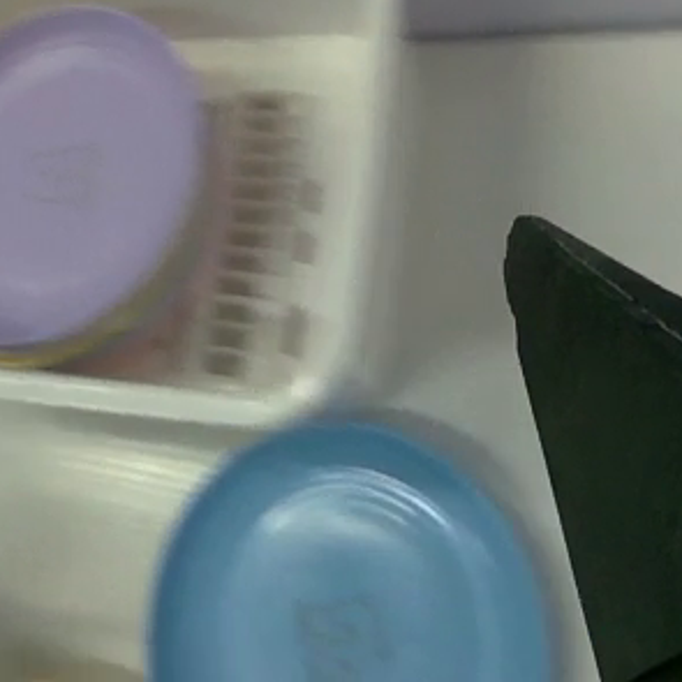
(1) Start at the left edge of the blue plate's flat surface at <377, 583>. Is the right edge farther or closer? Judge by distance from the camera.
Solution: Closer
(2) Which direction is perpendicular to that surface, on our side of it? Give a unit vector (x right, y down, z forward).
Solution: (-0.27, -0.18, -0.95)
